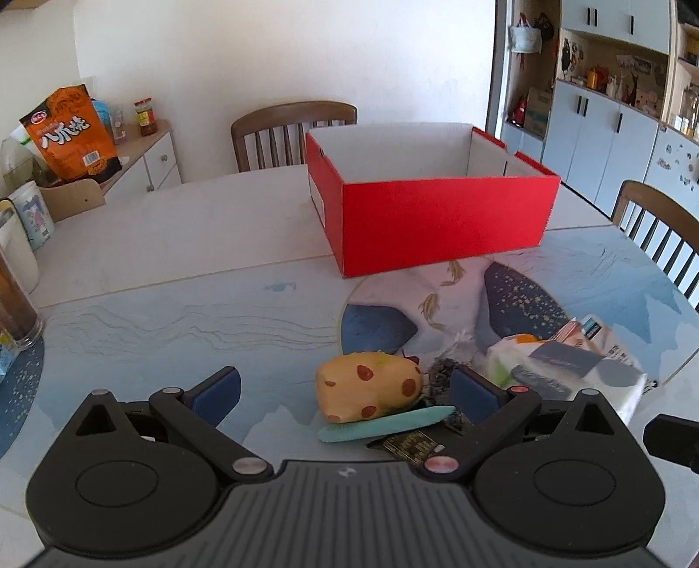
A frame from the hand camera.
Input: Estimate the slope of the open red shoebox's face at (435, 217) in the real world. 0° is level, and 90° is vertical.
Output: 87°
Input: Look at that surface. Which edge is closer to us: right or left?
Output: The left edge
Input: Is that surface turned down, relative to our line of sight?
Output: Yes
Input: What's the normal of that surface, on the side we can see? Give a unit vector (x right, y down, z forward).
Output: x=0.25, y=0.68, z=-0.69
